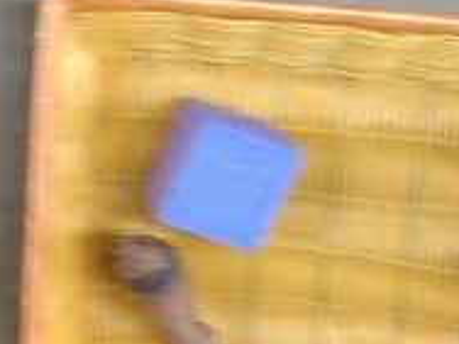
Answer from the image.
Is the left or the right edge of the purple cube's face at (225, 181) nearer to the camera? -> Left.
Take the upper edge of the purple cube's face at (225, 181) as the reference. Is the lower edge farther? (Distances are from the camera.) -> Yes.
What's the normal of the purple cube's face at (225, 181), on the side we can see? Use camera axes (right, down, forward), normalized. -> [0.19, 0.18, -0.96]
